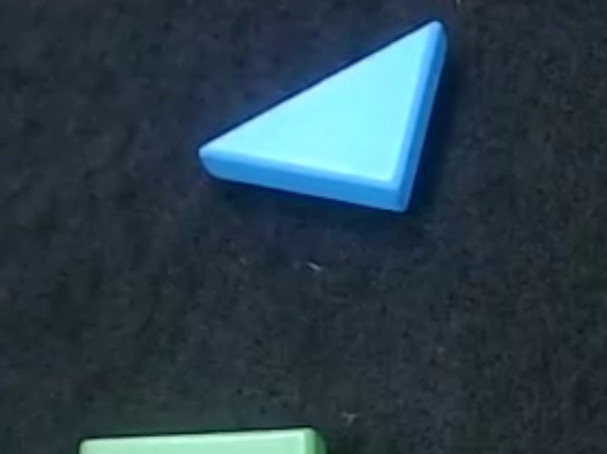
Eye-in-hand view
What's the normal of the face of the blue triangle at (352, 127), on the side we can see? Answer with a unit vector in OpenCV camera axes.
[-0.23, -0.52, -0.82]
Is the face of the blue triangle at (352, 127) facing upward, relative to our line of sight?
yes
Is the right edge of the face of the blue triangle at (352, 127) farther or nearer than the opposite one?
nearer
